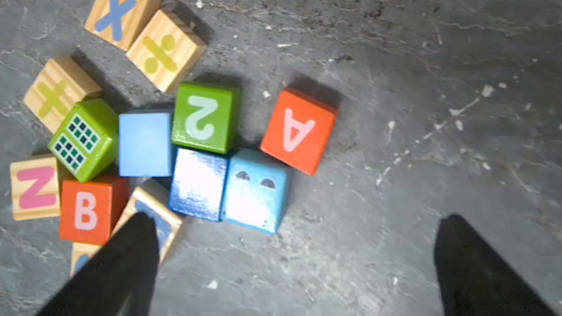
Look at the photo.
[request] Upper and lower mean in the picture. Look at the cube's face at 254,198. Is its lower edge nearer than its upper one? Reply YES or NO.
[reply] NO
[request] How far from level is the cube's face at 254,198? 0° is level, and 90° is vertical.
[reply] 1 degree
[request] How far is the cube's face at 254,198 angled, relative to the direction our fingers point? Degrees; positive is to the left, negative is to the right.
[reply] 11
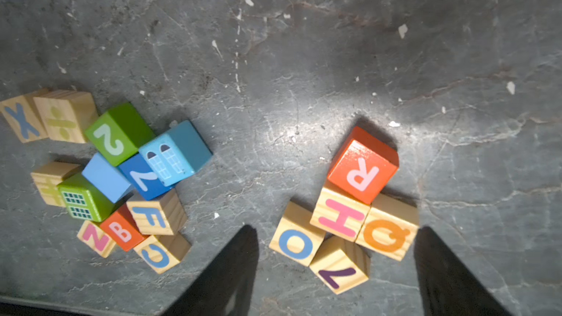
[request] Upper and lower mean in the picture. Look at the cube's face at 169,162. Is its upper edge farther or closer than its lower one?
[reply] closer
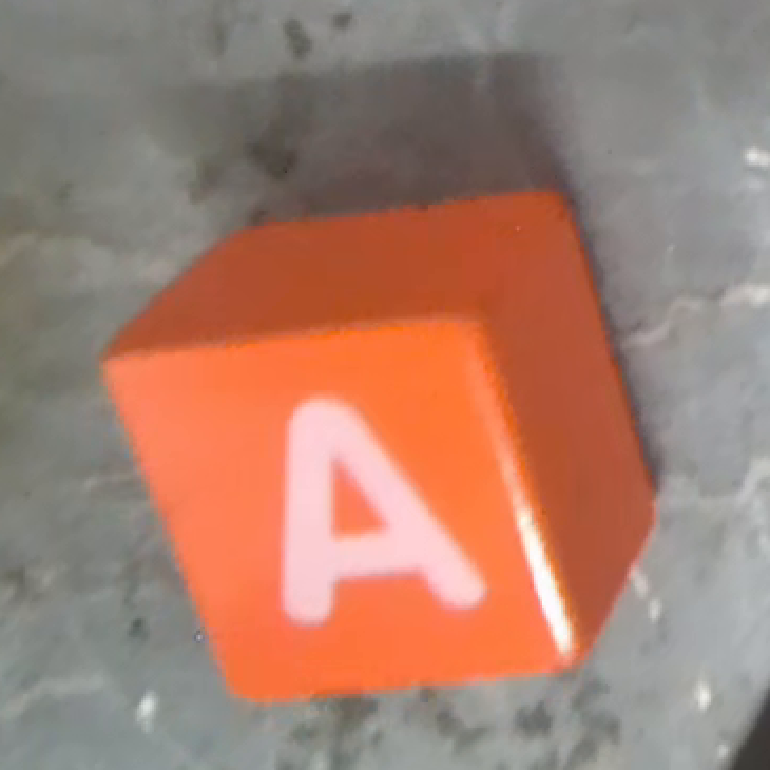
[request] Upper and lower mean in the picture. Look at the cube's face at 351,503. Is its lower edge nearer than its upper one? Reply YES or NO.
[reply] NO
